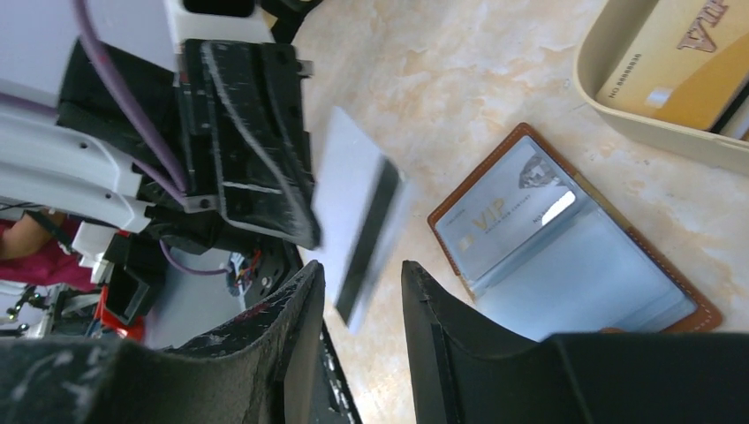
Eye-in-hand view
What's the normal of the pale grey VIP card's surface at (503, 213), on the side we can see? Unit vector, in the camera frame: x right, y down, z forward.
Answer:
x=-0.76, y=-0.23, z=-0.61
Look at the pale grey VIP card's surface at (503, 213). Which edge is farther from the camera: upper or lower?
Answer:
The upper edge
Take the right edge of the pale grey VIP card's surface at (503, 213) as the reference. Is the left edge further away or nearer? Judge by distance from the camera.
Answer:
Further away
